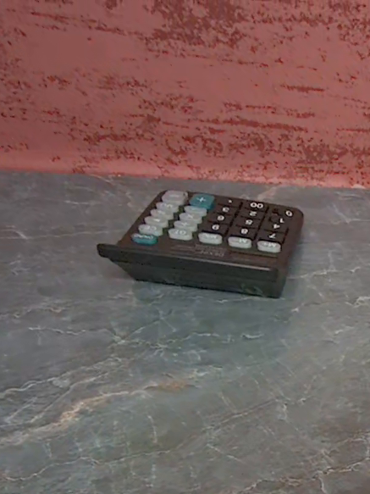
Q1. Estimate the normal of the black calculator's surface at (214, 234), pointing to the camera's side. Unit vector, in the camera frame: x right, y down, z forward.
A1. [-0.07, -0.90, -0.43]

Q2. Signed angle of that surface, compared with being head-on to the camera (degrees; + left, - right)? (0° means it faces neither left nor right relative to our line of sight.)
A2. 5

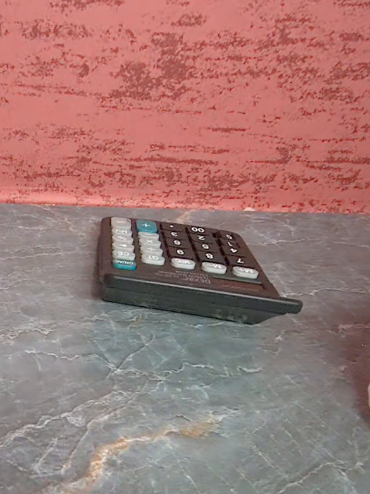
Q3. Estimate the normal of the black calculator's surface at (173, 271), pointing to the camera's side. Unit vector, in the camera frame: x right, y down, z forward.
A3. [0.25, -0.89, -0.39]

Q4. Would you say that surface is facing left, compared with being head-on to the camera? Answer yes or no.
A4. No.

